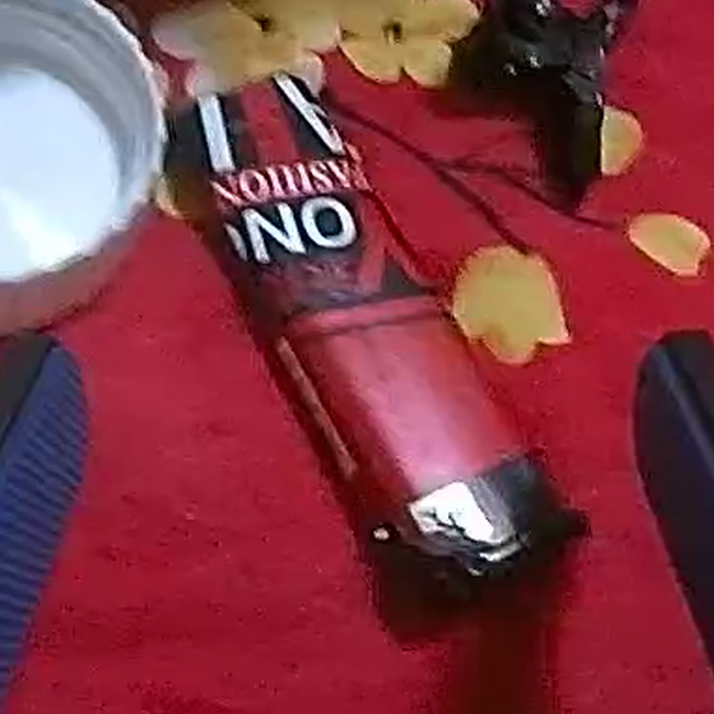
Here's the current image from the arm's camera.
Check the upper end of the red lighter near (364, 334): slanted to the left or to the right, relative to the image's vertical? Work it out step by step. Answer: Ends: upper (230, 77); lower (502, 586)
Result: Left.
